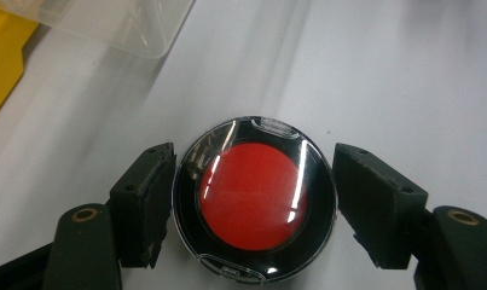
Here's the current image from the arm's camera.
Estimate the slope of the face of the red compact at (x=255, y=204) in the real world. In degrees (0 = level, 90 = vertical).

3 deg

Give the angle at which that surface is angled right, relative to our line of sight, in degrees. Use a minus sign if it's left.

6

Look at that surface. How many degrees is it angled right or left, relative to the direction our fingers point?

Right by 1 deg

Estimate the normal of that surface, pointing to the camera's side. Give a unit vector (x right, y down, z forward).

x=0.06, y=-0.29, z=-0.96

